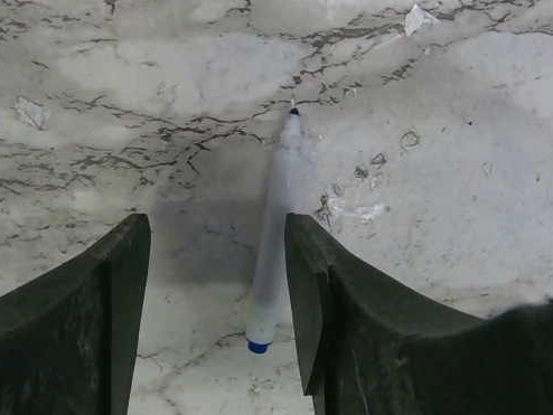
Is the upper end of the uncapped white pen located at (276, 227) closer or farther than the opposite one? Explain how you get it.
Ends: upper (293, 107); lower (258, 353)
Axis, lower to upper (right, down, forward): [0.14, -0.93, -0.34]
Result: Closer.

